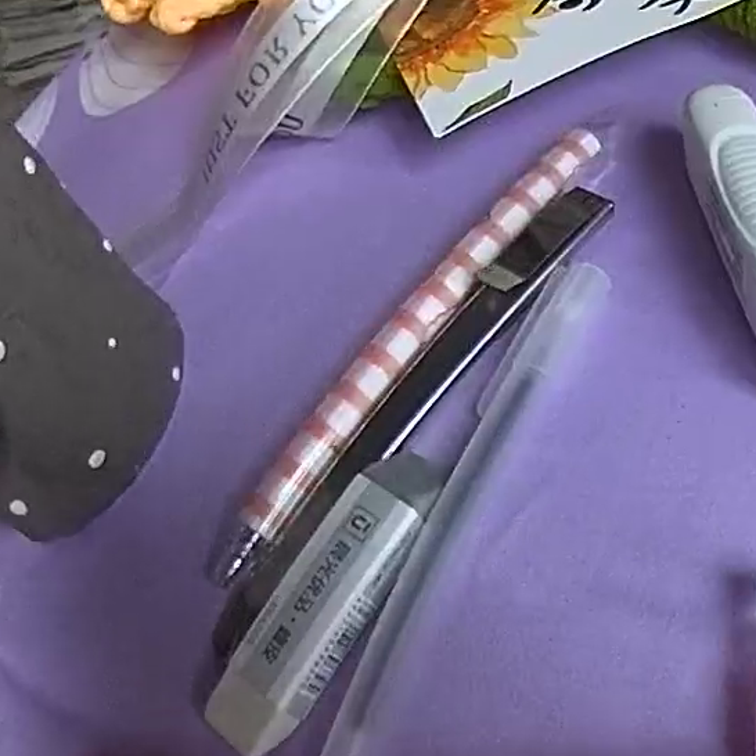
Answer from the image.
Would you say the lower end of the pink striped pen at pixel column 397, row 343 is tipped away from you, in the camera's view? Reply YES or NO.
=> NO
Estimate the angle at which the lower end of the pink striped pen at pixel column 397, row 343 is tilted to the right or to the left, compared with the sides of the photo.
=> 40° left.
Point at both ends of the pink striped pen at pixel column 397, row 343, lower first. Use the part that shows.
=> column 220, row 585 and column 602, row 123
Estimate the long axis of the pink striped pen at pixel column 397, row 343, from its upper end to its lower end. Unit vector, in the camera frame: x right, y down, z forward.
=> [-0.61, 0.76, -0.23]
